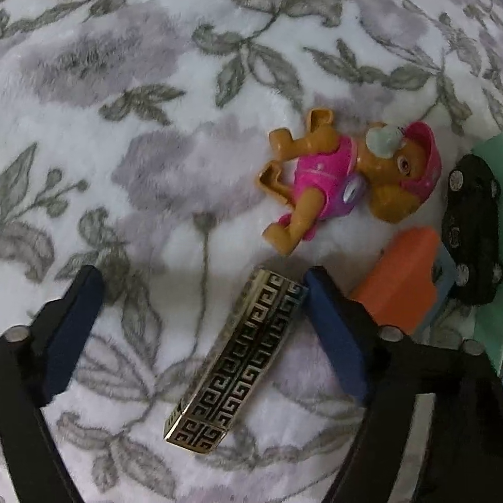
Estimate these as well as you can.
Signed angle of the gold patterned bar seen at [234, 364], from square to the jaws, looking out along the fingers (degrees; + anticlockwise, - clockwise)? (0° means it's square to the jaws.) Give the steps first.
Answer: Ends: upper [281, 274]; lower [181, 449]
Axis, lower to upper (right, down, forward): (0.42, -0.90, 0.12)
Fingers: (-0.16, -0.45, 0.88)
Result: -30
